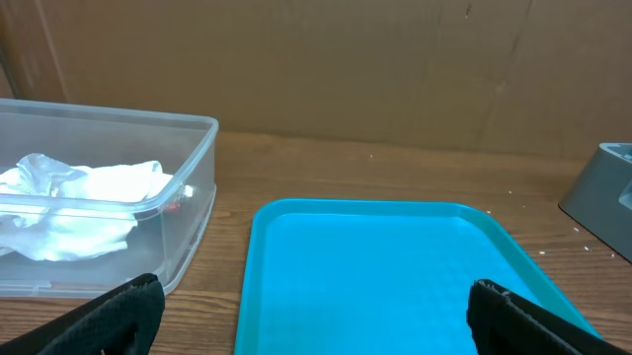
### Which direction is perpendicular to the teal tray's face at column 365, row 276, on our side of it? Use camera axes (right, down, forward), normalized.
[0.09, -0.86, -0.51]

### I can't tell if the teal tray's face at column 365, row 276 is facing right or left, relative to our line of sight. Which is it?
Right

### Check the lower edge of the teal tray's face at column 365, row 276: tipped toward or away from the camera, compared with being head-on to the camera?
Toward

